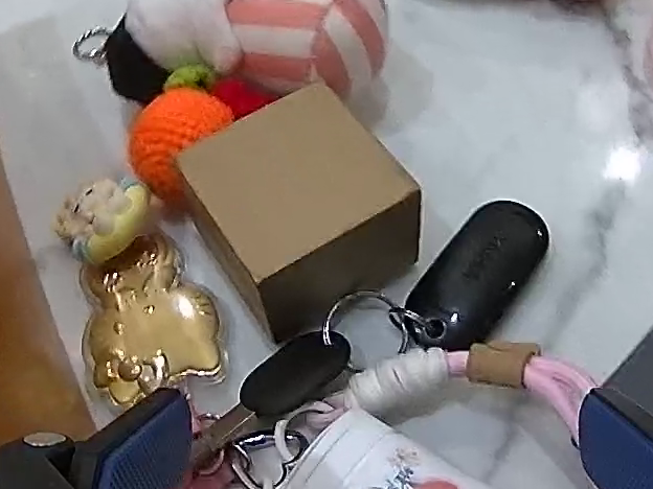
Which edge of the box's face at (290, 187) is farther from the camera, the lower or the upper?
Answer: the upper edge
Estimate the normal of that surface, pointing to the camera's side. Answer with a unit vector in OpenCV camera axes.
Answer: [-0.06, -0.53, -0.85]
